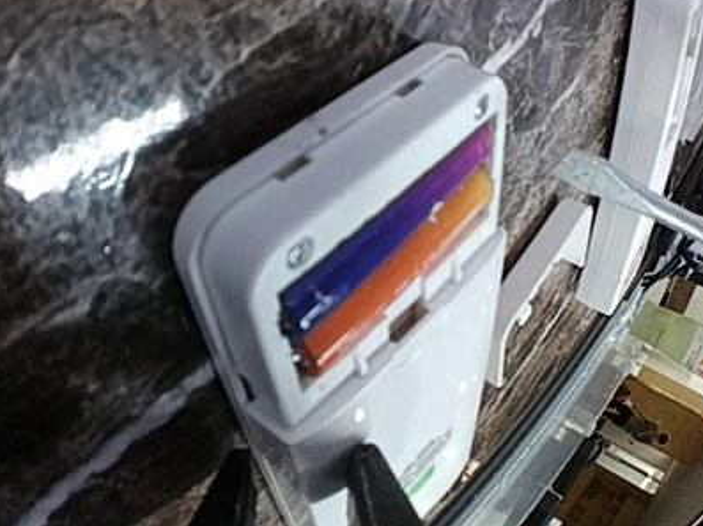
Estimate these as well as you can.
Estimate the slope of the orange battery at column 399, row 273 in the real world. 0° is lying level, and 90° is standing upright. 0 degrees.
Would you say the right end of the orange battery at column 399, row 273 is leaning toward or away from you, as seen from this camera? Away from me.
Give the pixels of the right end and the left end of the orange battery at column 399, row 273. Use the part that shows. column 492, row 178 and column 303, row 365
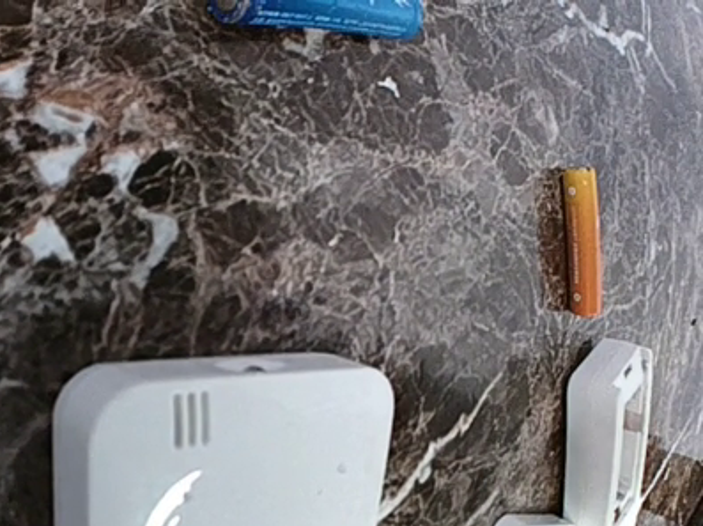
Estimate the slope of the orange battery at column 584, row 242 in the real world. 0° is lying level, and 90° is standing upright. 0 degrees.
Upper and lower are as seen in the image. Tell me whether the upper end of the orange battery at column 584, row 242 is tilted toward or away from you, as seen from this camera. Toward me.
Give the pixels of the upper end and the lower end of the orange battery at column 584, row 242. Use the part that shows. column 577, row 169 and column 586, row 316
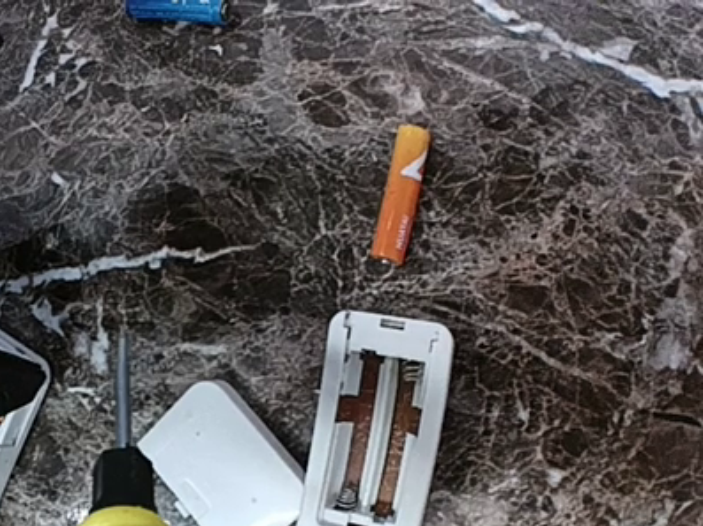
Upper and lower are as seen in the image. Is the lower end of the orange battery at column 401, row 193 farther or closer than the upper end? Closer.
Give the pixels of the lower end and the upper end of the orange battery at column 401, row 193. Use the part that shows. column 384, row 261 and column 415, row 124
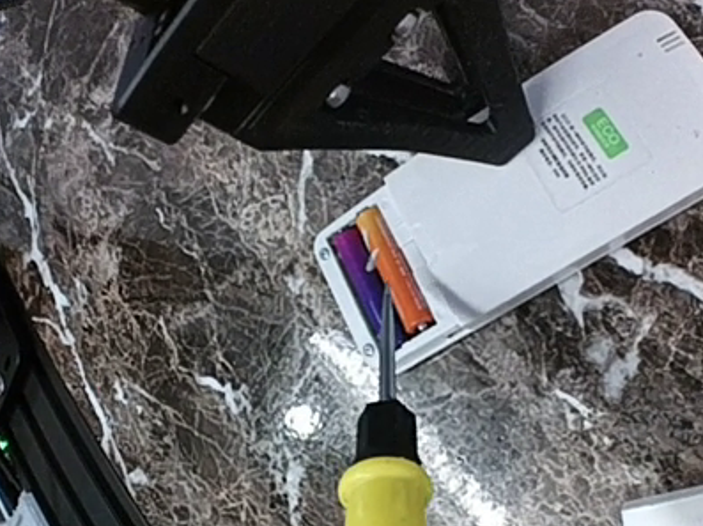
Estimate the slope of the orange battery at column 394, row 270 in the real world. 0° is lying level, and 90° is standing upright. 3 degrees.
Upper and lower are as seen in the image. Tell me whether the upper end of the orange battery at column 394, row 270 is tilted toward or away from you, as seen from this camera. Away from me.
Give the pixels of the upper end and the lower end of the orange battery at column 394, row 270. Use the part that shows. column 366, row 210 and column 422, row 330
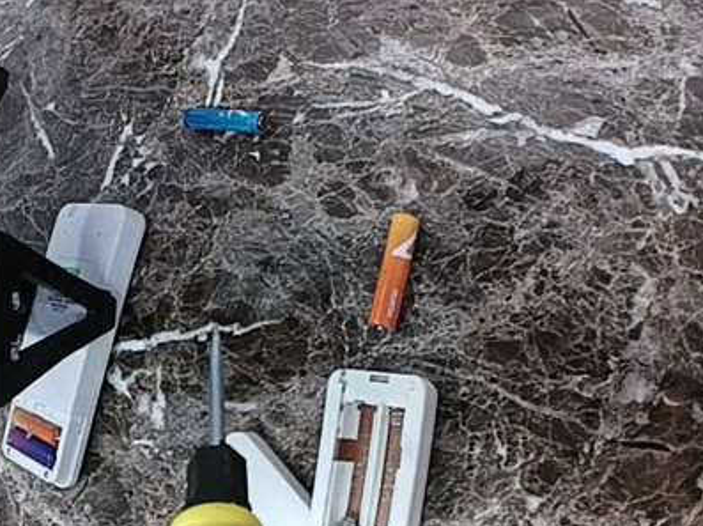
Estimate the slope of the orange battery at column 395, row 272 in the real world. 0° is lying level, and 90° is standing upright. 1 degree.
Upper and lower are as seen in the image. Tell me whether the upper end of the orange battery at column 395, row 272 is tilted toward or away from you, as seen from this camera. Away from me.
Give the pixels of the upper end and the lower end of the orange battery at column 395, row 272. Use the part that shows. column 407, row 214 and column 382, row 329
